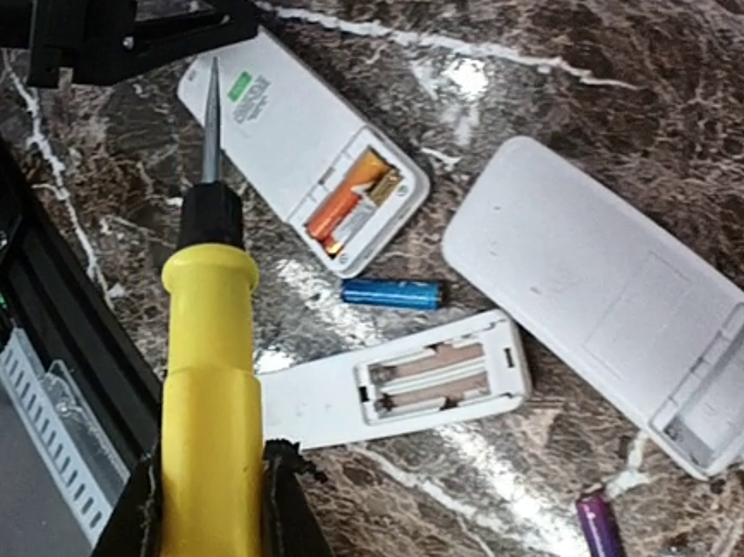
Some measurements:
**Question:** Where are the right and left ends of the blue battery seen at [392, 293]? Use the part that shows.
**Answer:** [443, 297] and [341, 289]

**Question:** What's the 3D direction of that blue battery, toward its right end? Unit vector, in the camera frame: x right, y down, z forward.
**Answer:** (0.89, 0.06, -0.45)

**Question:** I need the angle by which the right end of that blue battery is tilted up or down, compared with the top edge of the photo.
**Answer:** down by 4°

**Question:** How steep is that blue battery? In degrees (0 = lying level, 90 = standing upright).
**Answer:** 1°

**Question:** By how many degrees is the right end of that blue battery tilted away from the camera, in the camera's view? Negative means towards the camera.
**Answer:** -25

